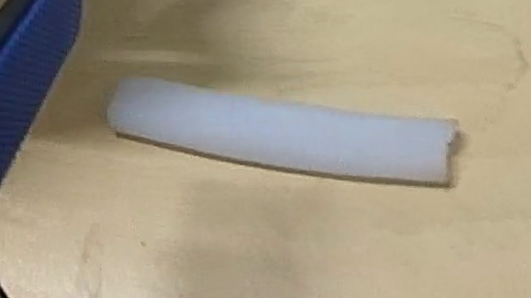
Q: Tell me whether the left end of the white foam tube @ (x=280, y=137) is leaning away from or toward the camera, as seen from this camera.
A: away from the camera
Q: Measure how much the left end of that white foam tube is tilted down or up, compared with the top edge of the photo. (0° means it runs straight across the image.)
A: 10° up
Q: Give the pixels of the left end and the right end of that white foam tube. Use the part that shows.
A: (x=111, y=98) and (x=454, y=156)
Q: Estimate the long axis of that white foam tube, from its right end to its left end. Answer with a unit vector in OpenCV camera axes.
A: (-0.96, -0.18, 0.21)
